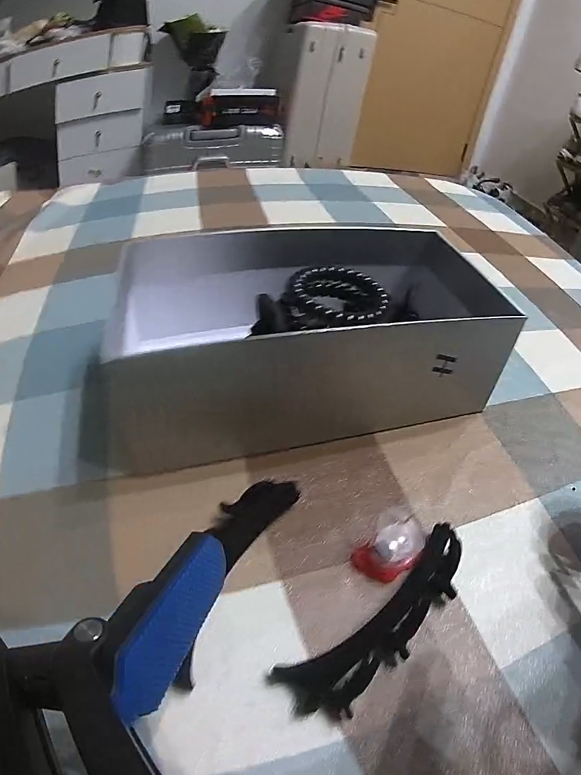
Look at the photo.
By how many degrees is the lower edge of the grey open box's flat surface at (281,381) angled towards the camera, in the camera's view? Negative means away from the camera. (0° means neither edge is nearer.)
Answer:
-43
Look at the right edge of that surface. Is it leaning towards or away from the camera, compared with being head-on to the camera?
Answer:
away from the camera
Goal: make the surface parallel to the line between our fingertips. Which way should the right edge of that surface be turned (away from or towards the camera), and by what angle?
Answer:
turn it 24° towards the camera
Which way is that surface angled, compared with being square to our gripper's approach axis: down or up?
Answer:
down
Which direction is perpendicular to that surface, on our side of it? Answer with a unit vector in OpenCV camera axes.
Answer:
[0.25, 0.67, -0.70]
